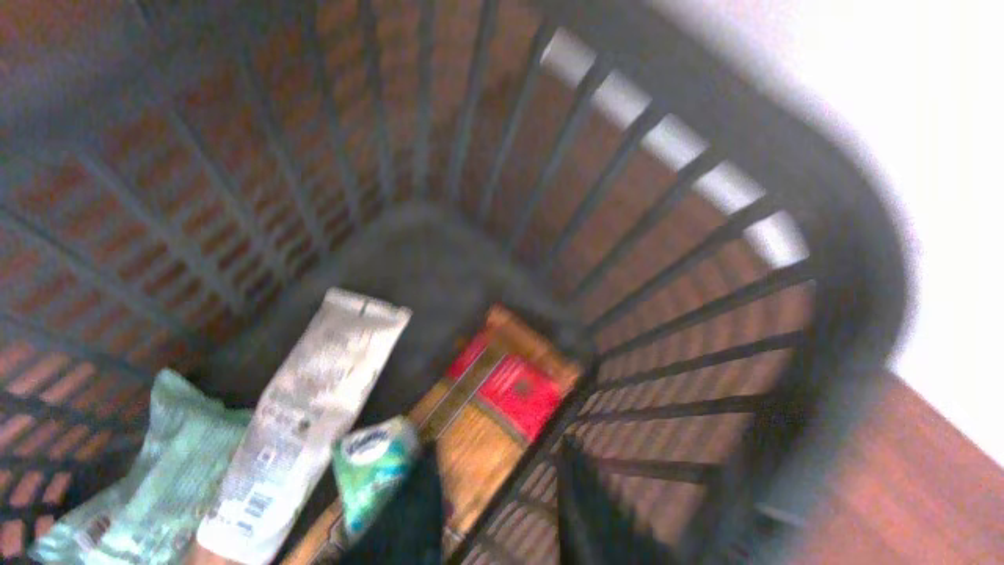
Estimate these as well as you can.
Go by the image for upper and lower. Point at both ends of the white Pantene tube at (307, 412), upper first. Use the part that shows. (372, 291) and (228, 559)
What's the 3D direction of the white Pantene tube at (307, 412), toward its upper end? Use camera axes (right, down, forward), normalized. x=0.32, y=-0.81, z=0.50
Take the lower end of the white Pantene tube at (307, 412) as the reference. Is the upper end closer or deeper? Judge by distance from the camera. Deeper.
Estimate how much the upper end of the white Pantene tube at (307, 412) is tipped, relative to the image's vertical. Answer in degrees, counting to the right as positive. 28
